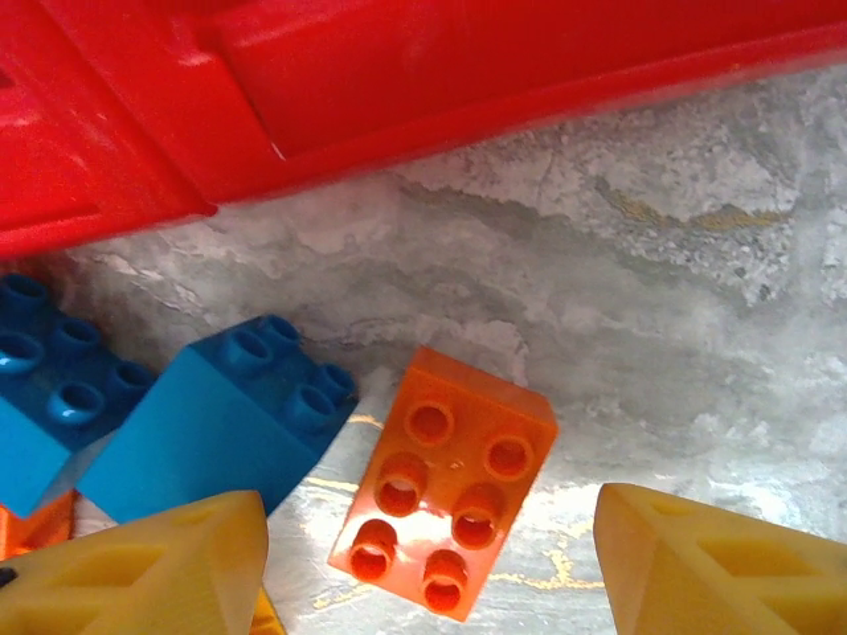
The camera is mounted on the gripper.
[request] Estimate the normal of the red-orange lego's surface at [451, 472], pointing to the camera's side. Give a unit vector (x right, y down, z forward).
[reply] x=-0.11, y=0.17, z=-0.98
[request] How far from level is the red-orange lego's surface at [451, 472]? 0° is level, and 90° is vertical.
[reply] 0 deg
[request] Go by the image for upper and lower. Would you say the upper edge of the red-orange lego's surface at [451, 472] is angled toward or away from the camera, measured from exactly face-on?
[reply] toward
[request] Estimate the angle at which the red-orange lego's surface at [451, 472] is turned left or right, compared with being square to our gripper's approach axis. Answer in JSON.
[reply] {"direction": "left", "degrees": 7}
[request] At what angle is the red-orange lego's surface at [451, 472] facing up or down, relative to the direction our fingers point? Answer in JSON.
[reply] {"direction": "up", "degrees": 16}
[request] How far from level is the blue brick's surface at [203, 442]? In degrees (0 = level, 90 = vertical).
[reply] 2 deg
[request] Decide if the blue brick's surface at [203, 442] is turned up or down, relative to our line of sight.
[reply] down
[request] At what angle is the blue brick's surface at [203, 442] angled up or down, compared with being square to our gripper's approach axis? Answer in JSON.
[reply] {"direction": "up", "degrees": 16}
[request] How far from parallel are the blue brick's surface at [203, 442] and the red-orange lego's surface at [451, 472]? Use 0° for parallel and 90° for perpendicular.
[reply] 3 deg
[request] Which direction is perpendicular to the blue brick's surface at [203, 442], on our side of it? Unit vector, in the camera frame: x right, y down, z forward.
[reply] x=-0.07, y=0.16, z=-0.98
